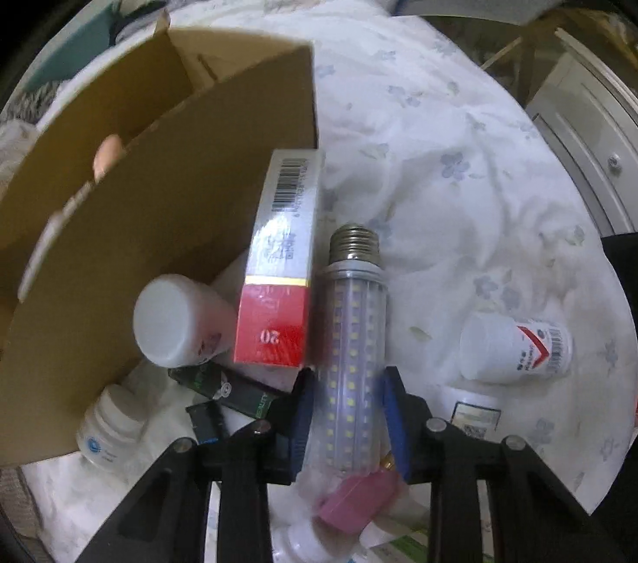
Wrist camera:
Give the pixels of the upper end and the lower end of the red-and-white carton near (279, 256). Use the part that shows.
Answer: (297, 146) and (269, 368)
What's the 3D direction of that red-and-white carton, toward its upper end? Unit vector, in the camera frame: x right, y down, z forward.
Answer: (0.06, -0.95, 0.30)
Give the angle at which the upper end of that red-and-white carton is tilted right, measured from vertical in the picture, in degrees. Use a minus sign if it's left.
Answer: 7
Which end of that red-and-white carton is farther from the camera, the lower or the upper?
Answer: The upper end
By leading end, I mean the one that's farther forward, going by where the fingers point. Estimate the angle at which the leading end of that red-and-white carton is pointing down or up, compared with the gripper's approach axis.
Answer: 62 degrees up
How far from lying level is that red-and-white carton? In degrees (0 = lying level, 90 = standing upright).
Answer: 2 degrees
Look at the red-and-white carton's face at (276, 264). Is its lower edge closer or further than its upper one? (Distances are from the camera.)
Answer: Closer
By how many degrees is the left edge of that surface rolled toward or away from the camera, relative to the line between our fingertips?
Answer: 2 degrees toward the camera
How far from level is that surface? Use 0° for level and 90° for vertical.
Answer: 2 degrees
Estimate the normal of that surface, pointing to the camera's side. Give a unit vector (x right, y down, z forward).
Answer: (-0.05, -0.30, -0.95)
